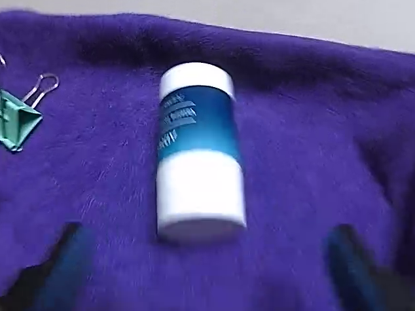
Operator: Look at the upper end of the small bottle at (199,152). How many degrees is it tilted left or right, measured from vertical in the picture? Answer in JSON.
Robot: {"direction": "right", "degrees": 1}
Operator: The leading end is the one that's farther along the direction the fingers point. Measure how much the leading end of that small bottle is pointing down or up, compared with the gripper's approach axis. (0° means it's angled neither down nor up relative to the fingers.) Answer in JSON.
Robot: {"direction": "up", "degrees": 42}
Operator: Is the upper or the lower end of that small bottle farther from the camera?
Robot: upper
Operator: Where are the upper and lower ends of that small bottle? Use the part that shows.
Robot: (200,63) and (198,242)
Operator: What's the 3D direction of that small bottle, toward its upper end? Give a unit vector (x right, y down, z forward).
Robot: x=0.00, y=-0.87, z=0.49
